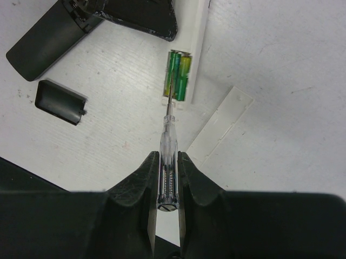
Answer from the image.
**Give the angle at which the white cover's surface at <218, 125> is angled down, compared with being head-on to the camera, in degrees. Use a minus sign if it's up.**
24

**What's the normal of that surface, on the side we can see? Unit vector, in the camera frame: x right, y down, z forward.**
(-0.11, 0.42, -0.90)

